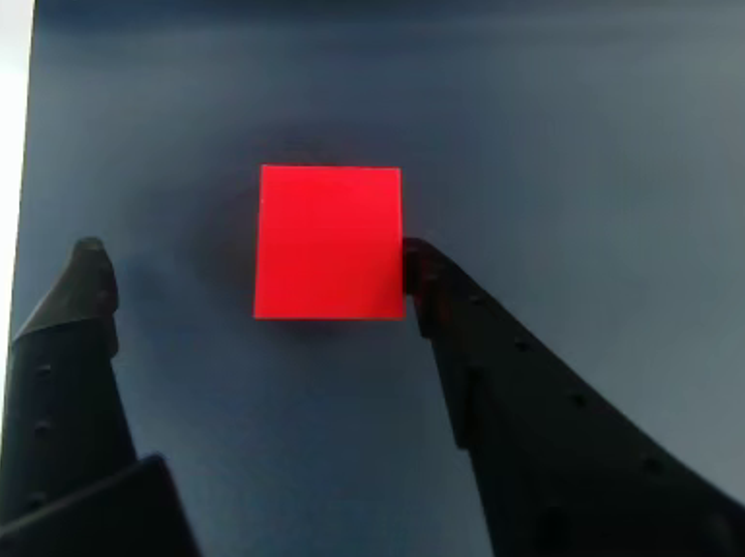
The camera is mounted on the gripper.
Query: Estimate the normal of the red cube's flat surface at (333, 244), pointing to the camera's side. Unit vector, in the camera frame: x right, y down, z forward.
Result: (0.16, 0.06, -0.98)
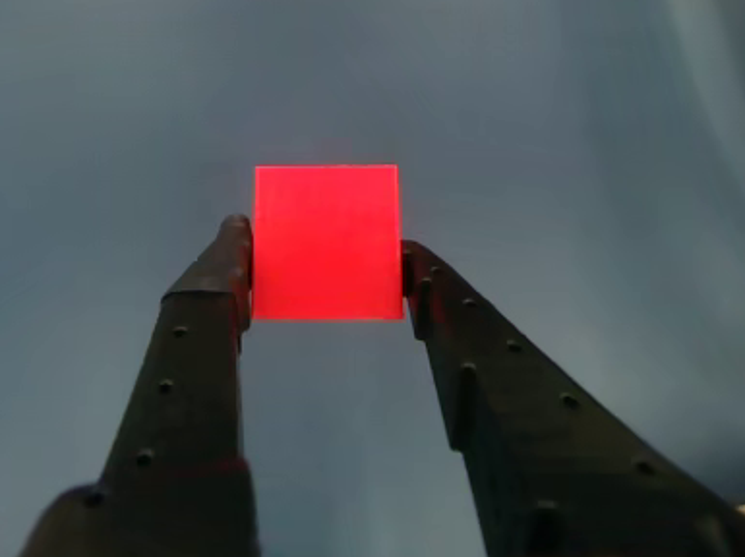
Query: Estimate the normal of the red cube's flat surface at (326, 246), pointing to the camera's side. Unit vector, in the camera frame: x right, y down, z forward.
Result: (0.07, 0.16, -0.98)
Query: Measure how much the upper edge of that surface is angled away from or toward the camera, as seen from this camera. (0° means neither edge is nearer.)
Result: Toward by 6°
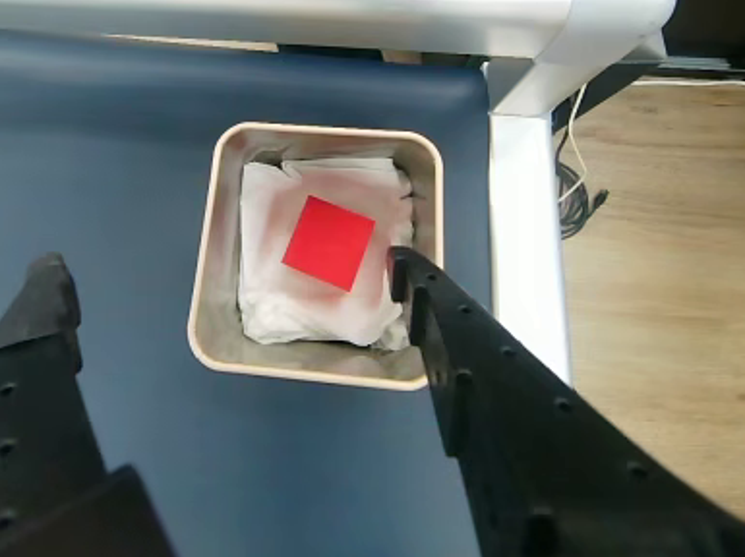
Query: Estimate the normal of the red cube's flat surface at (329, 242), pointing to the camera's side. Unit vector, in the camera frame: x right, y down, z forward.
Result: (0.10, -0.02, -0.99)
